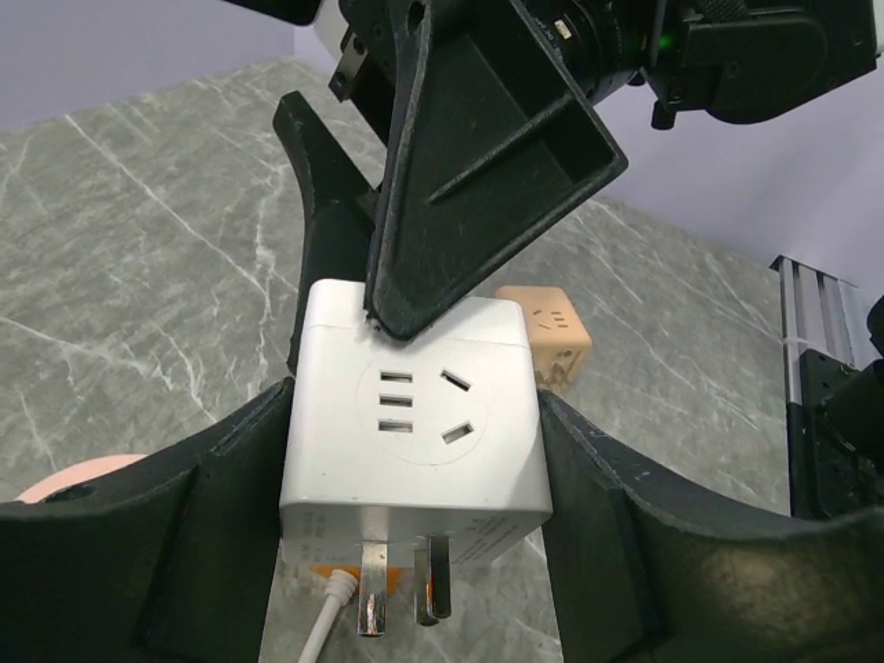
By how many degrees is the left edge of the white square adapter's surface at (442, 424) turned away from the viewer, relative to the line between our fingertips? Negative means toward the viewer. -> -13
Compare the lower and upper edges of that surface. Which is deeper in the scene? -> Upper.
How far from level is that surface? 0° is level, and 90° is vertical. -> 12°.
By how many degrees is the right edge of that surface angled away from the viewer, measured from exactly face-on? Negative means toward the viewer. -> 15
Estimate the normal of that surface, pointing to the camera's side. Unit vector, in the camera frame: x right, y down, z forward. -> x=0.23, y=-0.54, z=-0.81
